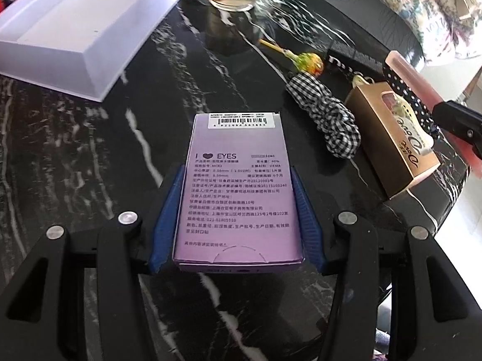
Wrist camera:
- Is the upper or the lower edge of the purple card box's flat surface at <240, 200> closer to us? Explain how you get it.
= Normal (right, down, forward): [0.05, -0.55, -0.84]
Result: The lower edge.
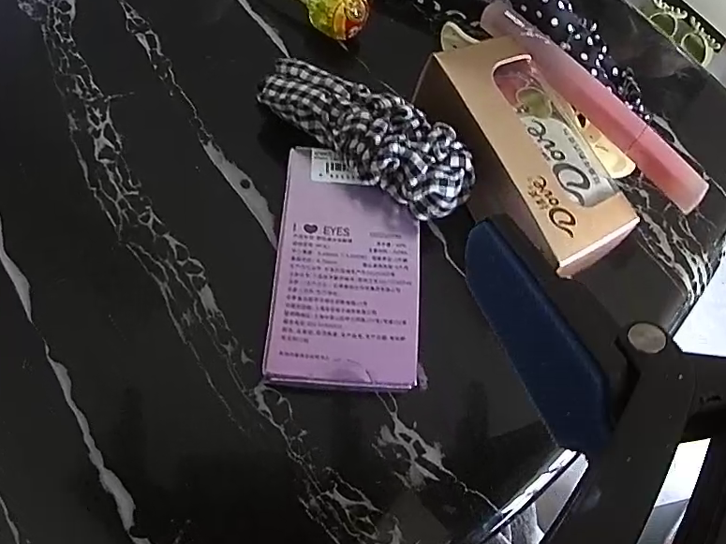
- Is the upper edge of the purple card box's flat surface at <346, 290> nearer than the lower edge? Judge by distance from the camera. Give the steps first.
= Normal (right, down, forward): [0.20, -0.34, -0.92]
Result: No.
